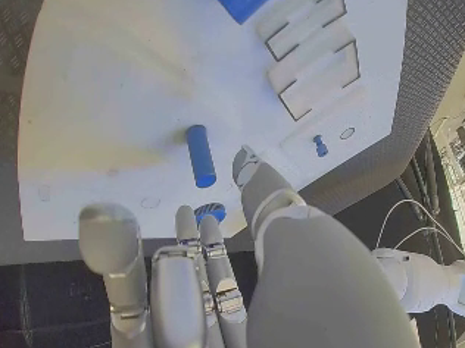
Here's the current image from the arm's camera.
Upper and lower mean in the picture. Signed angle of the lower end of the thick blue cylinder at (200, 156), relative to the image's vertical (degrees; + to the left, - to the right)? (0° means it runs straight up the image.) -13
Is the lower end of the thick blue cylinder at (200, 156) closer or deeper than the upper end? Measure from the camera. closer
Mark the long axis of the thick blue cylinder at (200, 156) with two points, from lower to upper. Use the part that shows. (207, 187) and (194, 125)
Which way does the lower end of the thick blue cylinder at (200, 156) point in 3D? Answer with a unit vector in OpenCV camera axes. (0.29, 0.83, -0.48)
